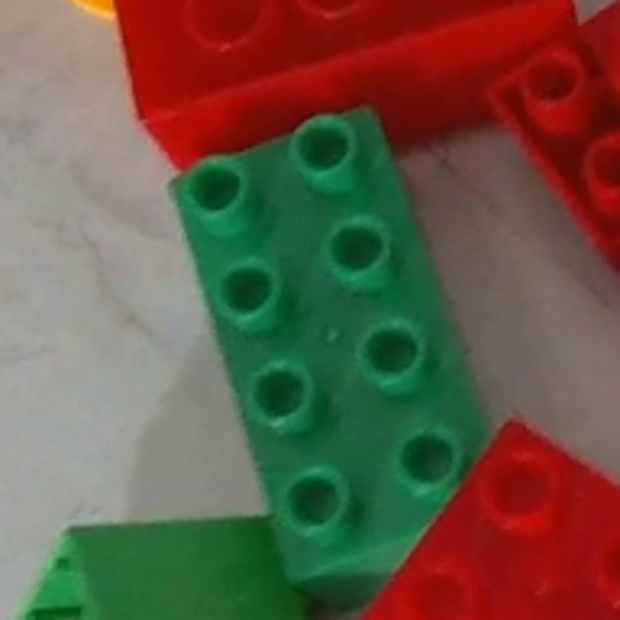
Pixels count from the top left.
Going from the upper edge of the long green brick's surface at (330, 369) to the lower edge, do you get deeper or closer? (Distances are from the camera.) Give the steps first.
Normal (right, down, forward): (-0.27, -0.43, -0.86)
Result: closer

